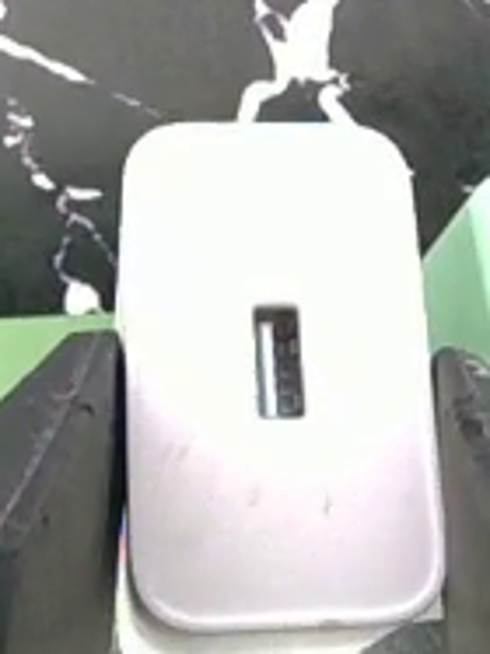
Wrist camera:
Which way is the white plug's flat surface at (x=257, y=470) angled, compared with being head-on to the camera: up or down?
up

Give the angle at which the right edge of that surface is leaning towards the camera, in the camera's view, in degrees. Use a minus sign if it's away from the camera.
-4

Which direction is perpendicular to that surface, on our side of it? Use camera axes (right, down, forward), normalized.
(0.06, -0.38, -0.92)

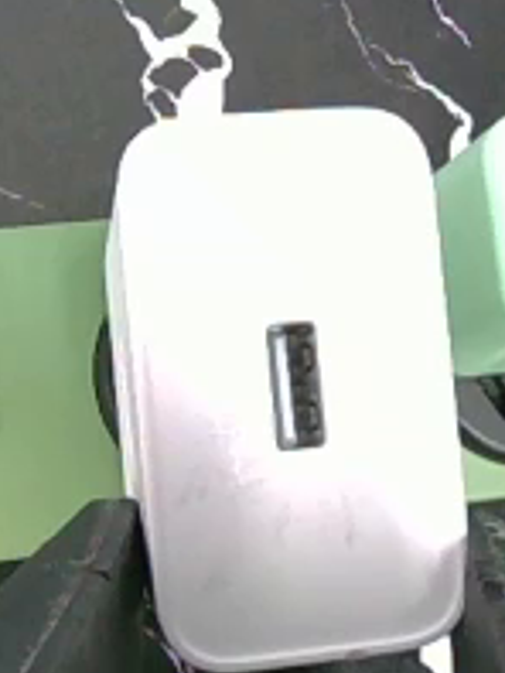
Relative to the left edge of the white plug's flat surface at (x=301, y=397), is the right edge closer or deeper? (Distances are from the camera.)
deeper

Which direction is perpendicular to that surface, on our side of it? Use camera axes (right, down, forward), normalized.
(0.11, -0.08, -0.99)

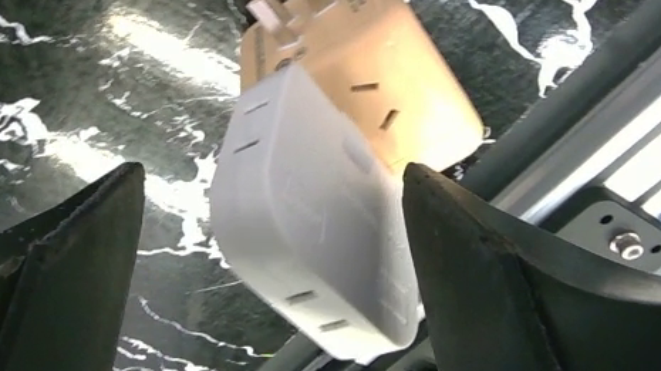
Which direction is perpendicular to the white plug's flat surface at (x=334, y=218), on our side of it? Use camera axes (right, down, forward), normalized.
(0.80, -0.28, -0.53)

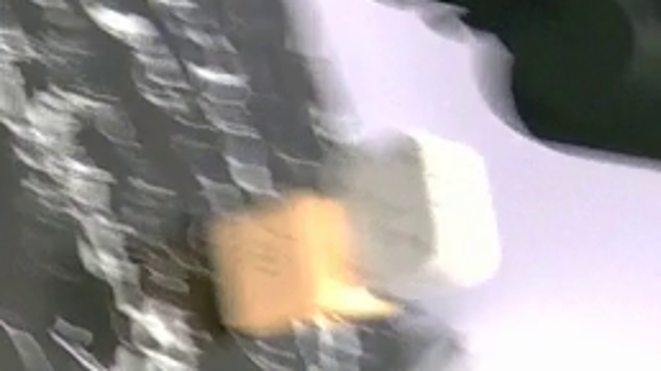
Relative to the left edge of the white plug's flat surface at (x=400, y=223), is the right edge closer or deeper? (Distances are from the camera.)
closer

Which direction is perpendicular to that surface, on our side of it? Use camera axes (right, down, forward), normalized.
(-0.57, -0.04, -0.82)

